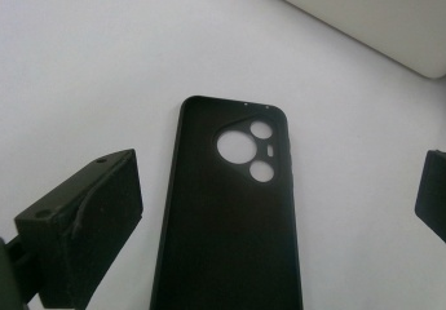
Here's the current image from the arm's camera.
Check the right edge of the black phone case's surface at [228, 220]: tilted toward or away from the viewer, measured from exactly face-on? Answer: away
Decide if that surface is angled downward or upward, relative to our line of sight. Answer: up
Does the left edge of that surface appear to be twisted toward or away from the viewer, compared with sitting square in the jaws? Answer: toward
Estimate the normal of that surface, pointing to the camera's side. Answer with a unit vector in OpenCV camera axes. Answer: (0.15, -0.51, -0.85)
